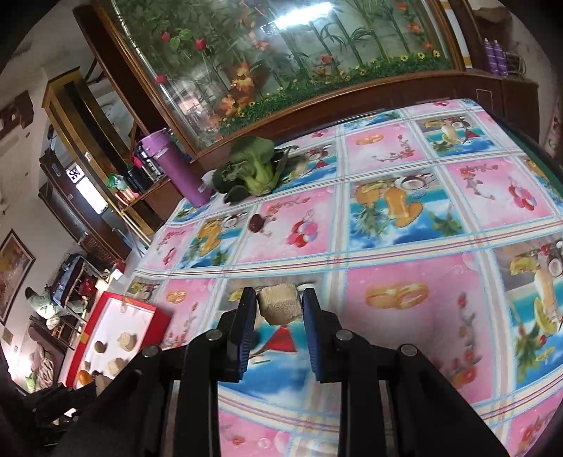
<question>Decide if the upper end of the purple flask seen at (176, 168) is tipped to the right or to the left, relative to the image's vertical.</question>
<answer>to the left</answer>
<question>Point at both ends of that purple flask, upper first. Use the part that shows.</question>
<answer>(149, 132) and (205, 204)</answer>
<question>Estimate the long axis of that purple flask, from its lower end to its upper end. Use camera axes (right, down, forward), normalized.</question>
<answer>[-0.45, -0.69, -0.57]</answer>
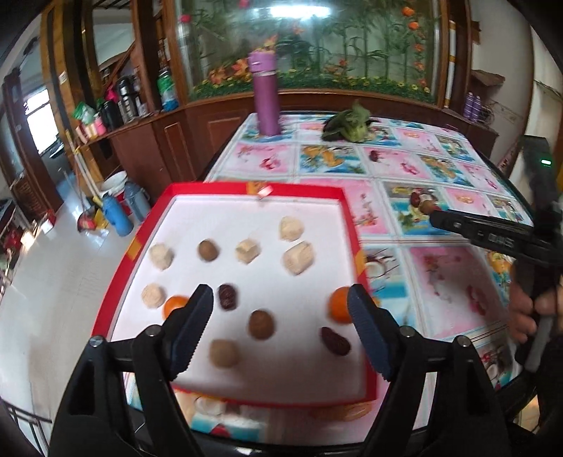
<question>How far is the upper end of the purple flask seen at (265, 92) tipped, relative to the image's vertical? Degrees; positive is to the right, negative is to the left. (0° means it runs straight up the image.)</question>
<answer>-7</answer>
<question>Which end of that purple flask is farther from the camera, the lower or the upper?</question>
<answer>the lower end</answer>
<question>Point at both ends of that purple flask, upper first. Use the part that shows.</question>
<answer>(260, 49) and (270, 136)</answer>
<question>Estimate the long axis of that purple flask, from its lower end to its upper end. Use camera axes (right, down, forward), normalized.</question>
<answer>[-0.08, -0.69, -0.72]</answer>
